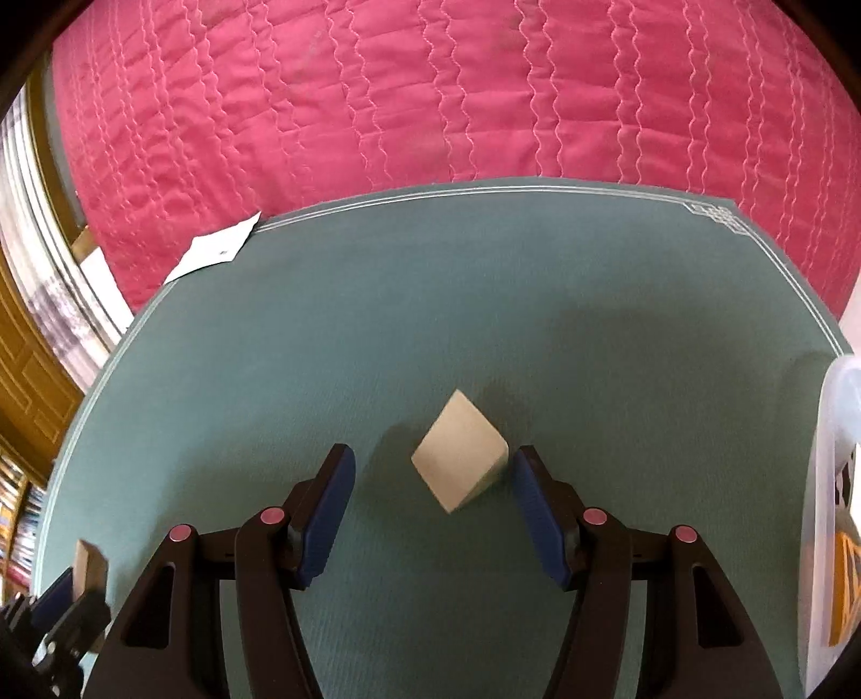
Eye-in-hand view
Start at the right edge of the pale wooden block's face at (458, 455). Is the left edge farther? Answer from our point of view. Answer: yes
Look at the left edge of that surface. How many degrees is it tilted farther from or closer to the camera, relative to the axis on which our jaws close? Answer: farther by 43°
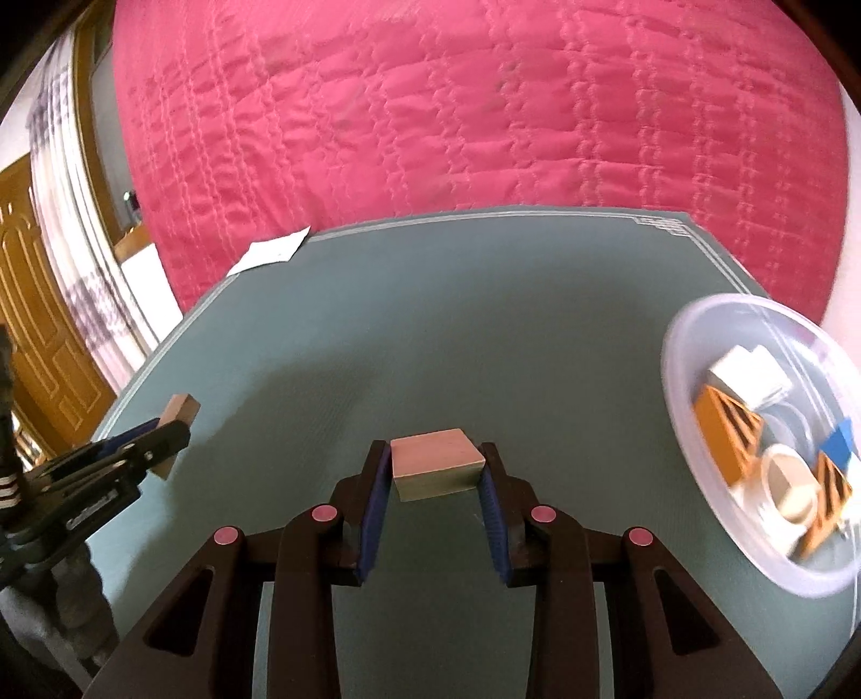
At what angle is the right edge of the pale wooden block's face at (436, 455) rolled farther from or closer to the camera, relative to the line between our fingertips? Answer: closer by 8°
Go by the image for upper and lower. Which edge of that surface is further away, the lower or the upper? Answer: upper
